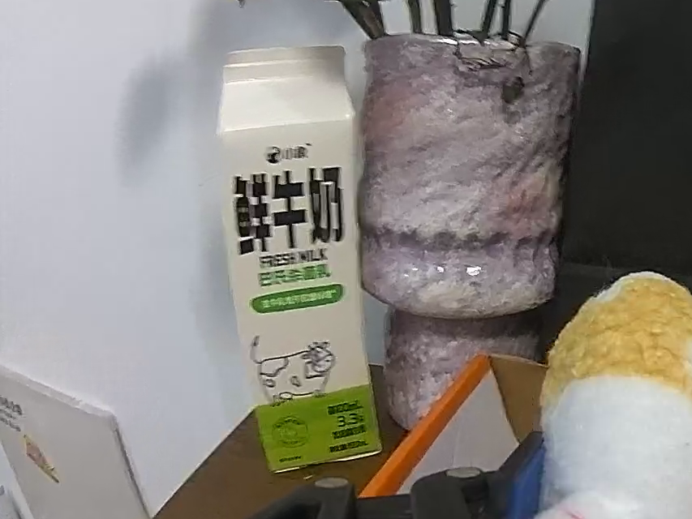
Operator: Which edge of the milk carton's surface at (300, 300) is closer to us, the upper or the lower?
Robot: upper
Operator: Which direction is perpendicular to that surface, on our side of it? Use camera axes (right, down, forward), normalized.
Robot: x=0.14, y=0.29, z=-0.95
